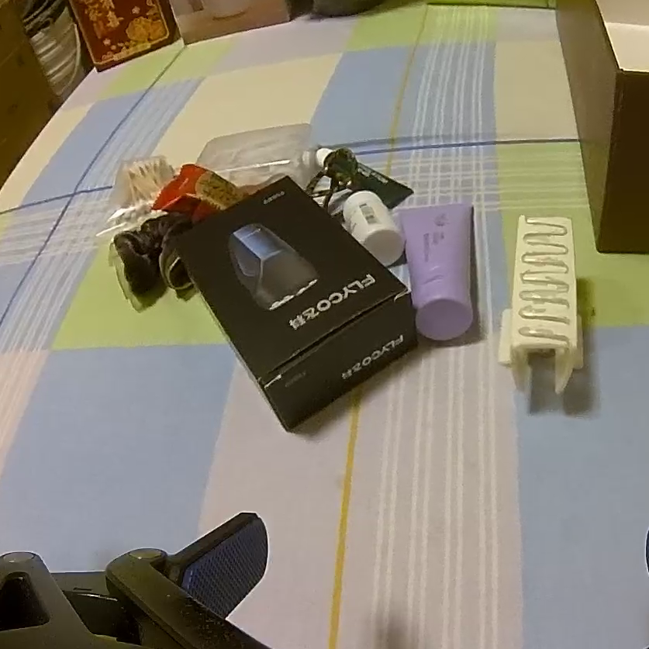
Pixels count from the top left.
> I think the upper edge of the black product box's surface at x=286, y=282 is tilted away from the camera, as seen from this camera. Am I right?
yep
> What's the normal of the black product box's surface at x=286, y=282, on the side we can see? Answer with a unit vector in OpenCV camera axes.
(-0.24, -0.64, -0.73)
